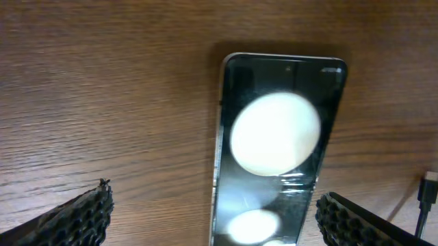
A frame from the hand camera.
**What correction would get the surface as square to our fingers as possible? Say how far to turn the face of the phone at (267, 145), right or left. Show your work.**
Normal (right, down, forward): (0.12, 0.40, -0.91)
Fingers: (0.01, -0.44, 0.90)
Result: Turn it 7 deg left

